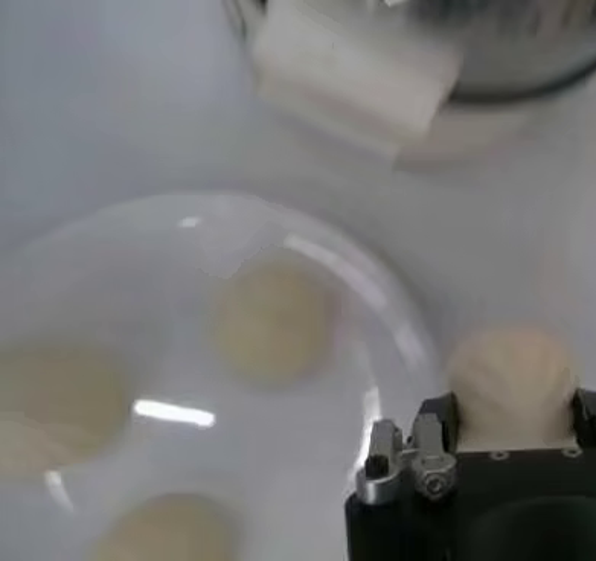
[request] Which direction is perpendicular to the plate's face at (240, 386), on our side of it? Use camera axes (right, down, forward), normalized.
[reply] (-0.01, -0.04, -1.00)
